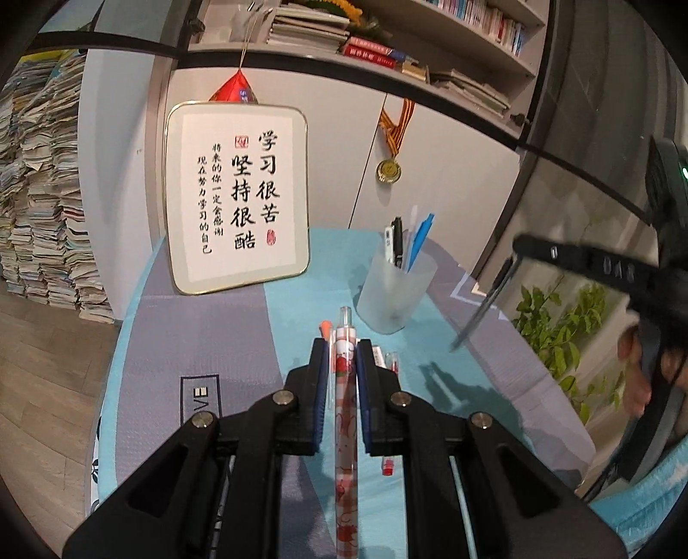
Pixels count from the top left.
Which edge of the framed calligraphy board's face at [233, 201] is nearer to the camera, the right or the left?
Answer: Left.
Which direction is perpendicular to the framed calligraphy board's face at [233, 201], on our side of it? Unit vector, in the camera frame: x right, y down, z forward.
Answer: (0.59, 0.20, -0.78)
